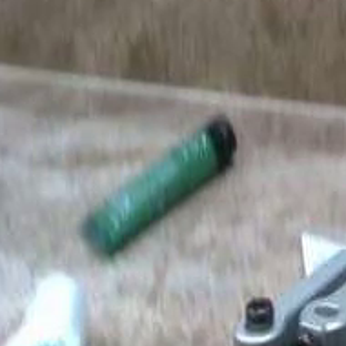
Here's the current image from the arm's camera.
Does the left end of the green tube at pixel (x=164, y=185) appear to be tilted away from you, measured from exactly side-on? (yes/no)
No.
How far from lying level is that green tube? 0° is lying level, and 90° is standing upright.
65 deg.
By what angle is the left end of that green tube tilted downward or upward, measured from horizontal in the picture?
Downward by 36 deg.
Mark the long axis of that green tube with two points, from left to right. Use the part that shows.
(x=87, y=242) and (x=234, y=134)
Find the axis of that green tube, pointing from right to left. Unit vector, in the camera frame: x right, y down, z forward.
[-0.82, 0.46, -0.35]
